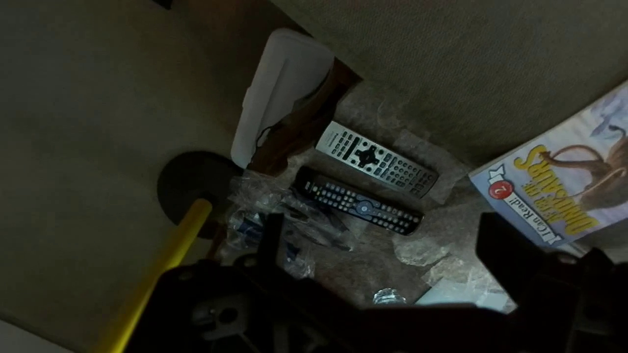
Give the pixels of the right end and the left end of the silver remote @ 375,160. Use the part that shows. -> 431,189 and 322,133
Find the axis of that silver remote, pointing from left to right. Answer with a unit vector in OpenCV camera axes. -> [0.87, 0.41, 0.28]
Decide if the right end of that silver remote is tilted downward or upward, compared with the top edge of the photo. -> Downward.
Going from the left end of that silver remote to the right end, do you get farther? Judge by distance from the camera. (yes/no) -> Yes.
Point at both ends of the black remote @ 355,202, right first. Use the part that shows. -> 417,228 and 295,177
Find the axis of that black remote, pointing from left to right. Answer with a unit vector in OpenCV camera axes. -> [0.91, 0.38, 0.18]
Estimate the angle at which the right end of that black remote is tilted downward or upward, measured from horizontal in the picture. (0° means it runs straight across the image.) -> Downward by 23°.
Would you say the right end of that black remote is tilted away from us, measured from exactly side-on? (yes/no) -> Yes.
